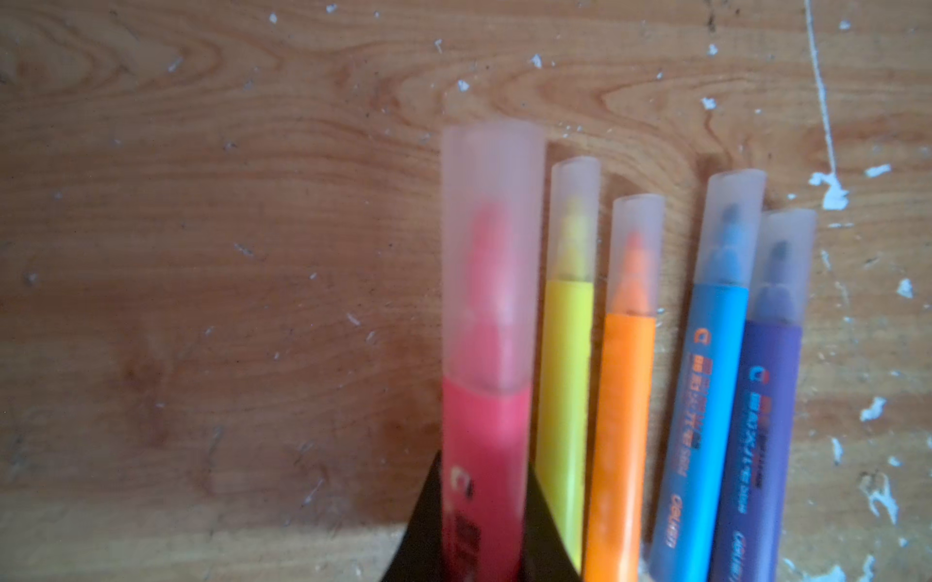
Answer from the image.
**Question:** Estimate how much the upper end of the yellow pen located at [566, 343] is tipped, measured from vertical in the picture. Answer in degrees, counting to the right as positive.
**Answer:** 2

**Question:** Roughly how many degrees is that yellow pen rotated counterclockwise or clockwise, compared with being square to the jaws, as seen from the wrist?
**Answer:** Clockwise by 4 degrees

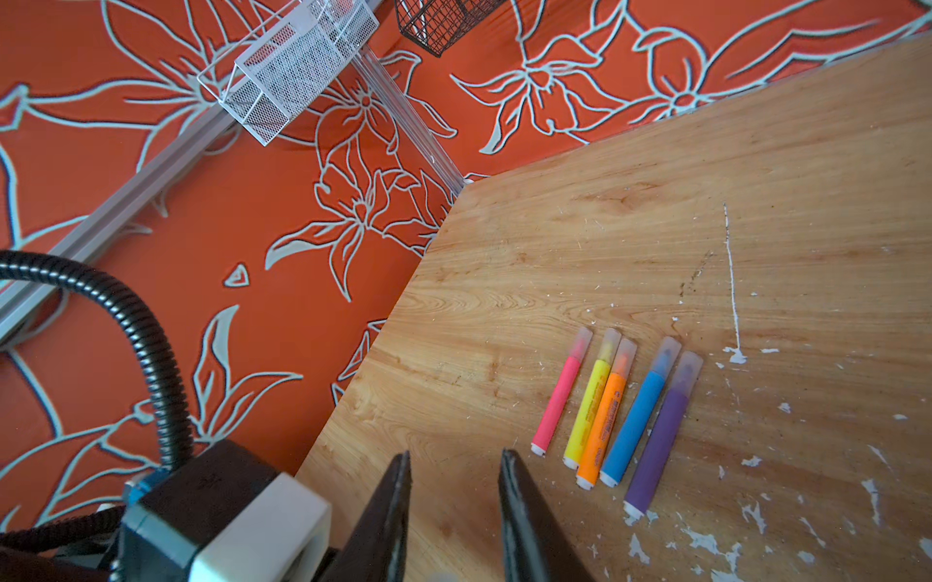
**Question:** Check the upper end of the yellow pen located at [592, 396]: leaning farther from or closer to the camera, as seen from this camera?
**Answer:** Farther from the camera

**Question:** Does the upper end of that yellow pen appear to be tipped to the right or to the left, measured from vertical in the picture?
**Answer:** To the right

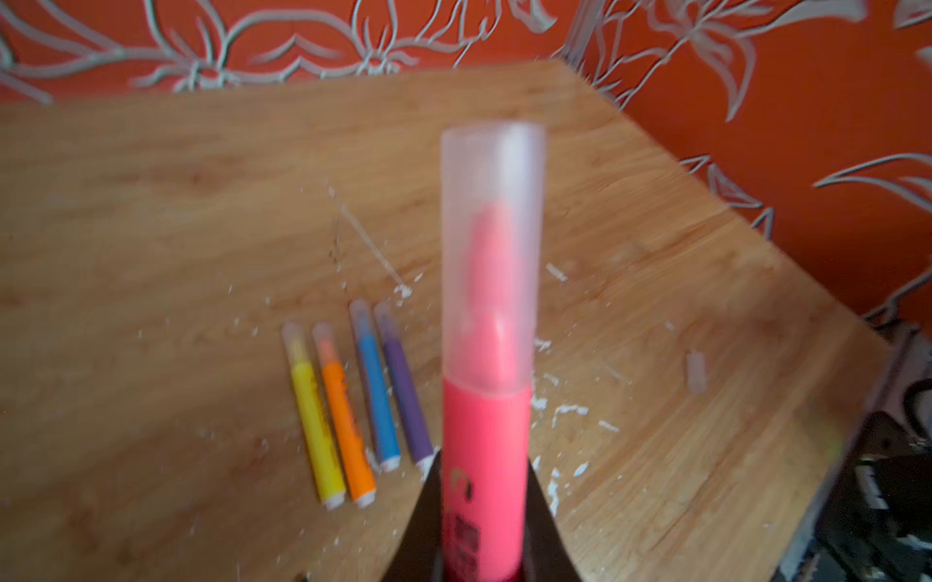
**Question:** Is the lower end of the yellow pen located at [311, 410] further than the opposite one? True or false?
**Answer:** False

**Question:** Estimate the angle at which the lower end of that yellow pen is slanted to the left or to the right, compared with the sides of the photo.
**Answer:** To the right by 14 degrees

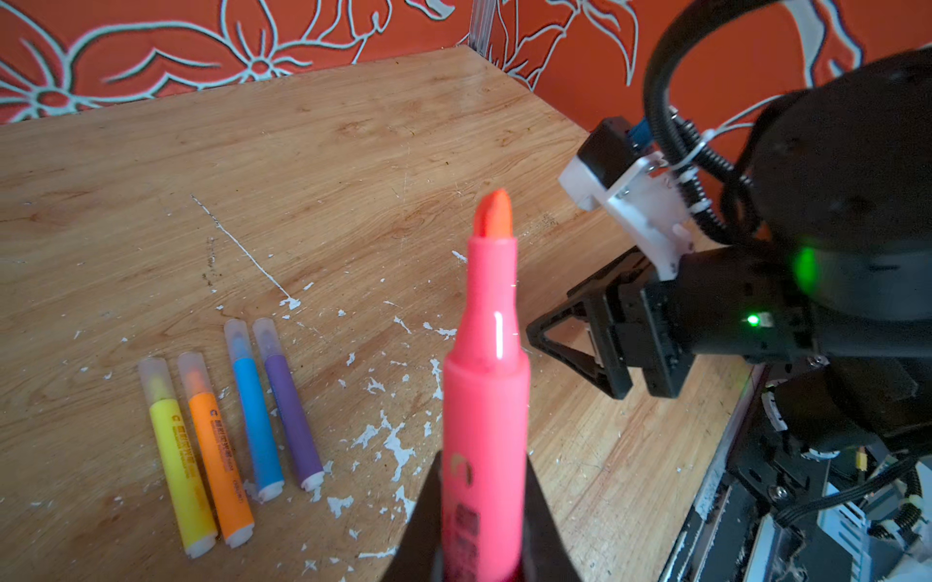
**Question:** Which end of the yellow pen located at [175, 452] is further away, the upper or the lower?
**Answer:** The upper end

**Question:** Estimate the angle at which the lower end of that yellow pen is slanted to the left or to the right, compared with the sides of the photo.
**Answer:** To the right by 16 degrees

